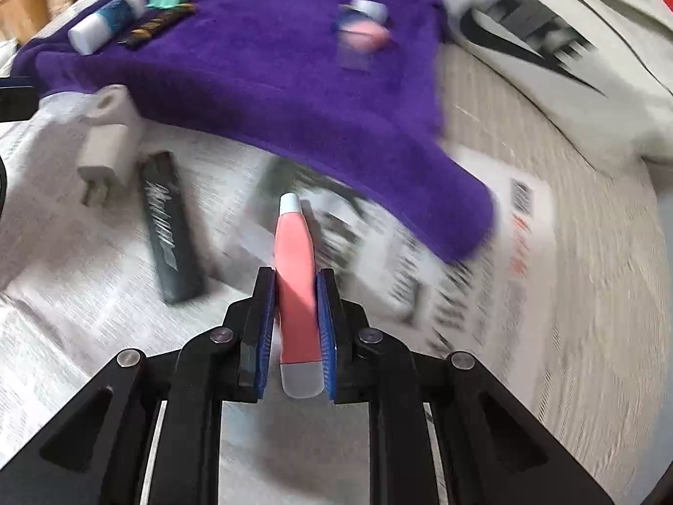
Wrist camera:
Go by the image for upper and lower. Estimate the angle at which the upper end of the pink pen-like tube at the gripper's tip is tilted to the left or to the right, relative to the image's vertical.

3 deg to the left

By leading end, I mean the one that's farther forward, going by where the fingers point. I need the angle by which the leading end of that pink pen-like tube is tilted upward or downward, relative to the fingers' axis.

39 deg upward

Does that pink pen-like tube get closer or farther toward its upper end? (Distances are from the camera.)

farther

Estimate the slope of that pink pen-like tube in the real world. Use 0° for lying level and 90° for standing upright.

5 deg

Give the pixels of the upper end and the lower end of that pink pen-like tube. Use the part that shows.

(291, 193) and (300, 398)

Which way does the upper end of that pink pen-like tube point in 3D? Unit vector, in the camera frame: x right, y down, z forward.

(-0.11, -0.90, 0.42)

